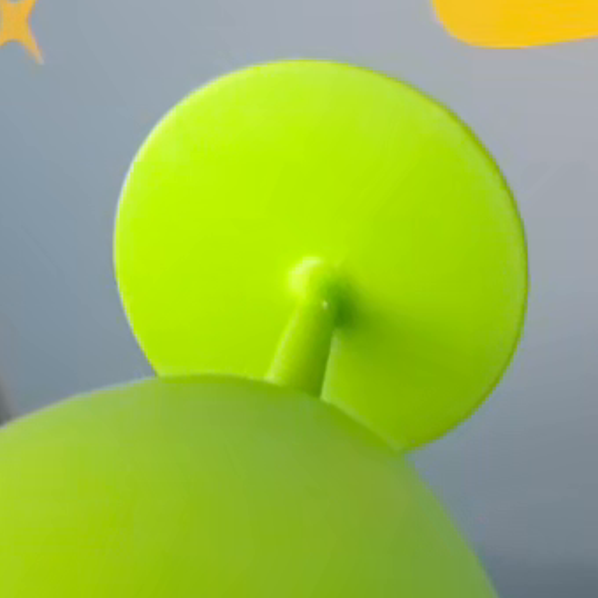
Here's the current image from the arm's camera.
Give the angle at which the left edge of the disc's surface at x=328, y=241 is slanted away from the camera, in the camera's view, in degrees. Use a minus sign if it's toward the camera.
17
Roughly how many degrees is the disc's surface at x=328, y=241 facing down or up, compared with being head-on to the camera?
13° down
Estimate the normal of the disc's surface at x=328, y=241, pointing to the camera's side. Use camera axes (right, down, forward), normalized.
[-0.30, 0.26, -0.92]
